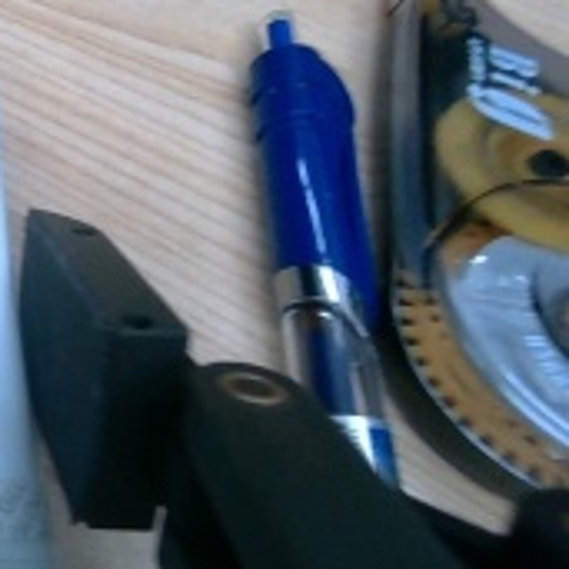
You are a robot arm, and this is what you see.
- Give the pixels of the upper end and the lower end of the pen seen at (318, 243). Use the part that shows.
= (286, 12) and (351, 482)
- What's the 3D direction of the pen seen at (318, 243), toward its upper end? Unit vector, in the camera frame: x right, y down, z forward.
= x=-0.08, y=-0.92, z=0.39
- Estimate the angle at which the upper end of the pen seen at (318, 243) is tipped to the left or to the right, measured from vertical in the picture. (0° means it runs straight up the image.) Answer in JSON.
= {"direction": "left", "degrees": 8}
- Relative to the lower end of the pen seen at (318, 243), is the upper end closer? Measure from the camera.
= No.
